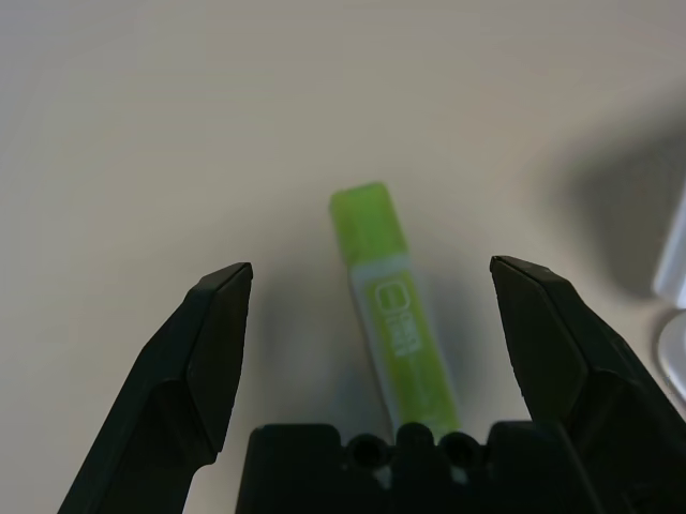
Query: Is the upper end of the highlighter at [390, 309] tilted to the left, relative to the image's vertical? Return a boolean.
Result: true
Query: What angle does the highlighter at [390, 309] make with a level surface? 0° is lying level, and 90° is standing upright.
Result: 1°
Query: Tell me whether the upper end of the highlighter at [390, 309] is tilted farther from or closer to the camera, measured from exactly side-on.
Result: farther
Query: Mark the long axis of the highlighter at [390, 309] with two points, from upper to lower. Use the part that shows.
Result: [352, 187] and [432, 442]
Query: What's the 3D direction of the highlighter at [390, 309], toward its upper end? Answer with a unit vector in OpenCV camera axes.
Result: [-0.25, -0.89, 0.37]
